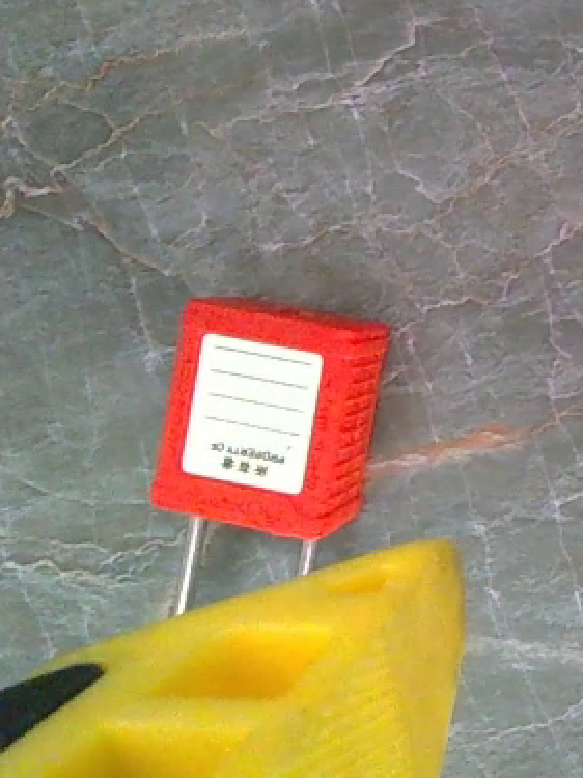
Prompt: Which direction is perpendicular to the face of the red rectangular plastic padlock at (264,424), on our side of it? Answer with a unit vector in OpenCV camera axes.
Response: [-0.48, 0.12, -0.87]

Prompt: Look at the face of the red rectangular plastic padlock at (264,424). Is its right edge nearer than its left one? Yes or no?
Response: yes

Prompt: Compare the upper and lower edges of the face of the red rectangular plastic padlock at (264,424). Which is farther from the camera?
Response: lower

